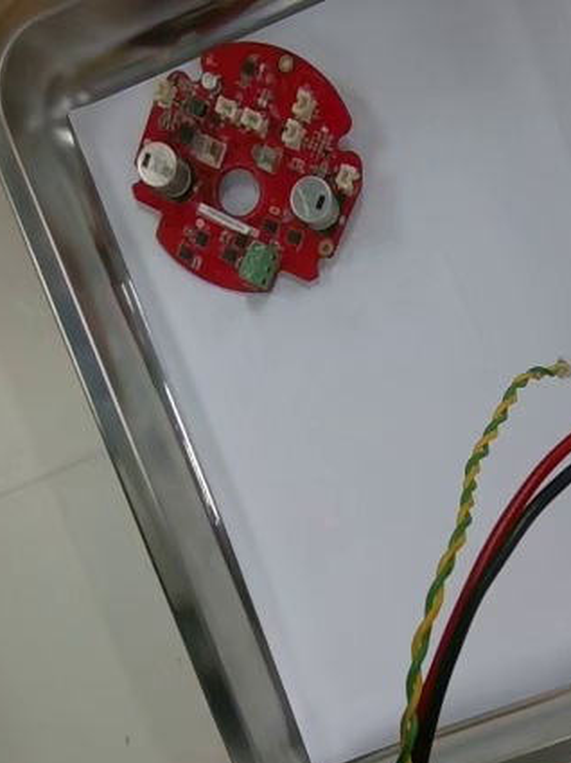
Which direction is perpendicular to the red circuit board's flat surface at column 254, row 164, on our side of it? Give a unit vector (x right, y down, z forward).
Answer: [-0.28, -0.03, -0.96]
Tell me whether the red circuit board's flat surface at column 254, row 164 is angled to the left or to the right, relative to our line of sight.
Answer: left
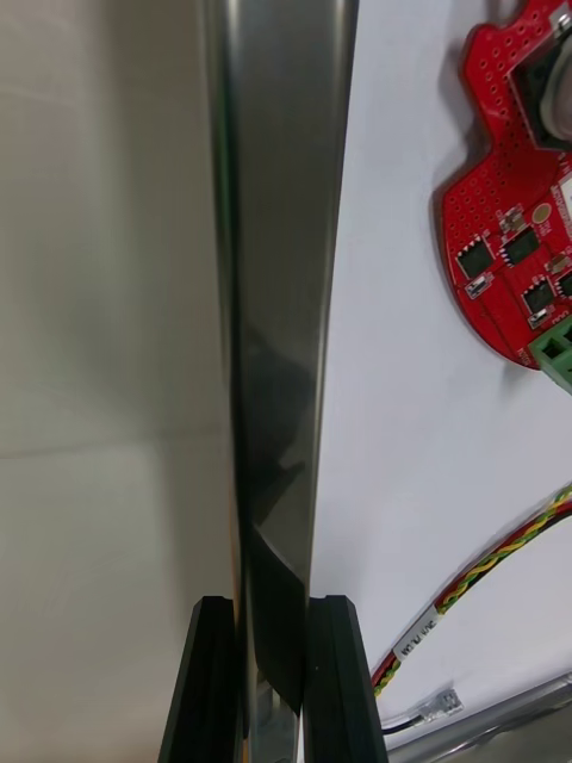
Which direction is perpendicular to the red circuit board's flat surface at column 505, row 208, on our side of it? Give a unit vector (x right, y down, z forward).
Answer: [0.24, 0.51, -0.82]
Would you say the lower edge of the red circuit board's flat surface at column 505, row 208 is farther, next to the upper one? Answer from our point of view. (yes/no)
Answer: yes
